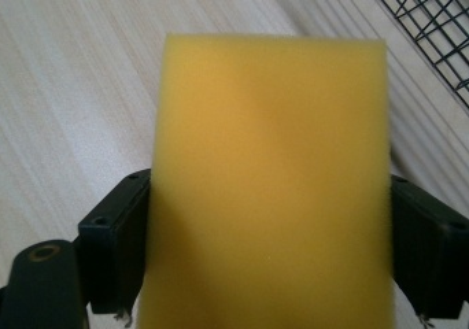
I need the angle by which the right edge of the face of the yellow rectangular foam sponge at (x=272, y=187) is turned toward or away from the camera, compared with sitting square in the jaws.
toward by 1°
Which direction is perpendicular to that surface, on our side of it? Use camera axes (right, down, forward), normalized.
x=-0.01, y=-0.11, z=-0.99
